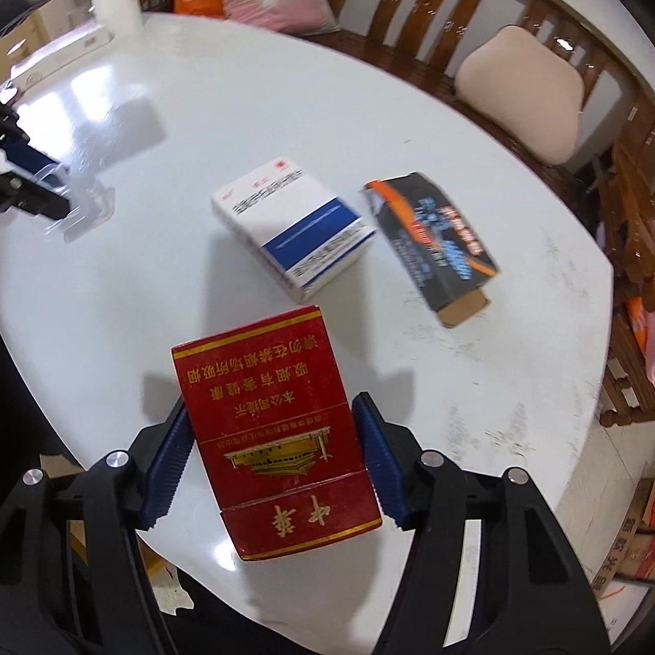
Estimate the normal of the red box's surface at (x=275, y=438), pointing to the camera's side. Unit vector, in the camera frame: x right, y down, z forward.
(0.13, -0.23, -0.96)
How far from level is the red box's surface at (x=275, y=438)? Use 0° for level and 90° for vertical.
4°
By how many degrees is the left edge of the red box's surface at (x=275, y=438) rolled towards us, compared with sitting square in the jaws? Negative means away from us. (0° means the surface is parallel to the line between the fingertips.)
-1
